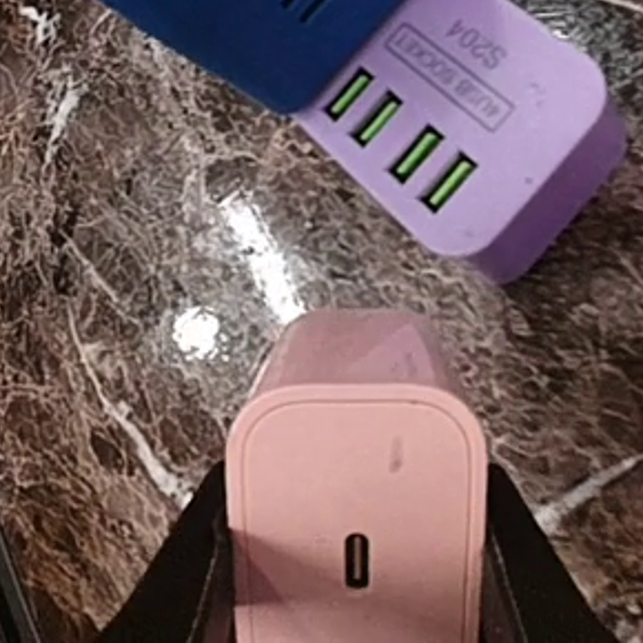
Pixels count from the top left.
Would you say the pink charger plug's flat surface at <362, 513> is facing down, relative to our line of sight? yes
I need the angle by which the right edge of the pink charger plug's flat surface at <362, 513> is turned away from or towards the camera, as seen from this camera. towards by 2 degrees
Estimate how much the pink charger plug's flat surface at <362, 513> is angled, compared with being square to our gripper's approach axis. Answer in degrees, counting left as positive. 2
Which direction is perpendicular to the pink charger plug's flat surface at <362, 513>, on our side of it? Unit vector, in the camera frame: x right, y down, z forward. [-0.09, 0.13, -0.99]
